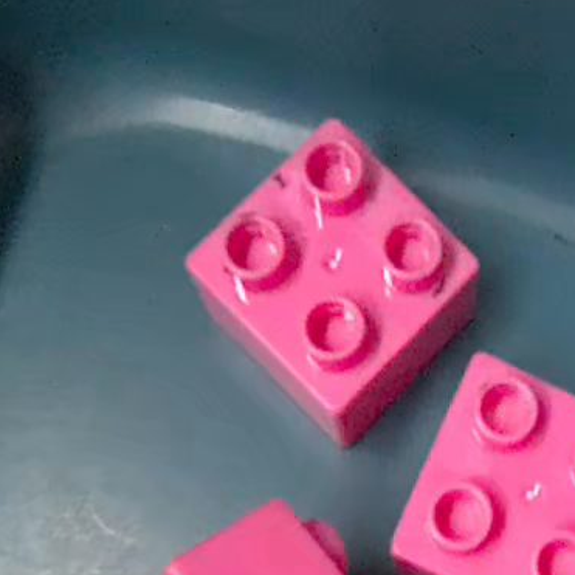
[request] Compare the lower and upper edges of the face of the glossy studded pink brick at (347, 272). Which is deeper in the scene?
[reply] upper
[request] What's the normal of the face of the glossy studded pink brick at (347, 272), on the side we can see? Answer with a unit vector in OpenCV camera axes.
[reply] [-0.09, -0.37, -0.92]
